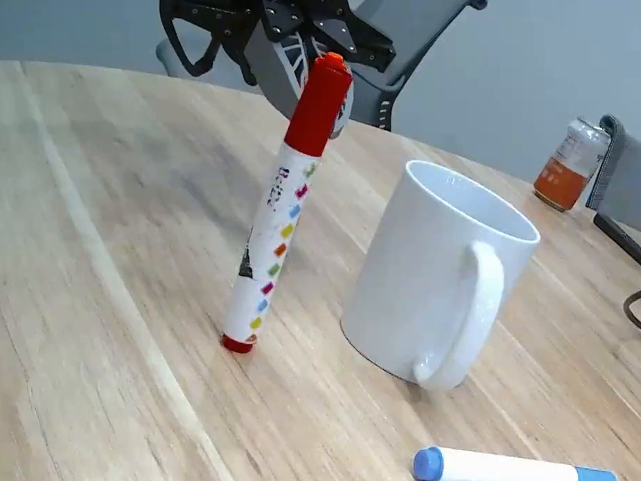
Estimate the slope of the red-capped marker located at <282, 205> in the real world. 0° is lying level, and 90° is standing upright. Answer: 86 deg
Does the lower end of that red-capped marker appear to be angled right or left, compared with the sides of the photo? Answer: left
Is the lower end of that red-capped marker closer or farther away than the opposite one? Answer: farther away
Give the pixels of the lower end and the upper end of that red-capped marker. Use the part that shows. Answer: <235, 352> and <342, 56>
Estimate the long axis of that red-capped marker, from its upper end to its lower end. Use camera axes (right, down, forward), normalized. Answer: (-0.36, 0.89, 0.27)
